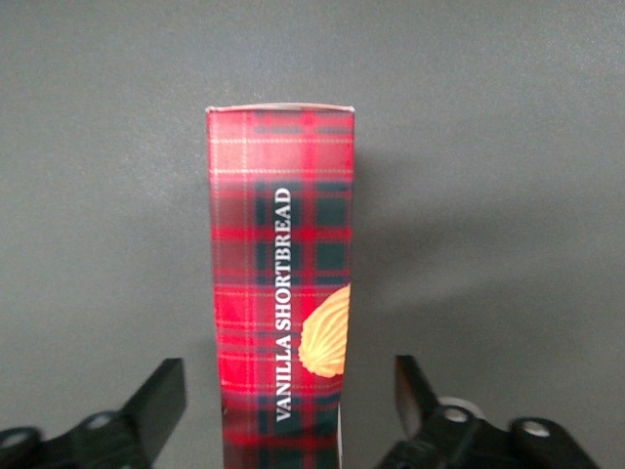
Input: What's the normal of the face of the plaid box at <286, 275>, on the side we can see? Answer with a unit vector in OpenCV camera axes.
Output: [0.01, 0.15, -0.99]
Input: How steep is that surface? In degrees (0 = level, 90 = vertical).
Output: 2°.
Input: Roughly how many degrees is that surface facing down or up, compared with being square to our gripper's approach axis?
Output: 0°.
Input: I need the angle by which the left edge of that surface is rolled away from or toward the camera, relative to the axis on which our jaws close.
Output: Toward the camera by 1°.
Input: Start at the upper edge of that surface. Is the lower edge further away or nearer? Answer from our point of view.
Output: Further away.
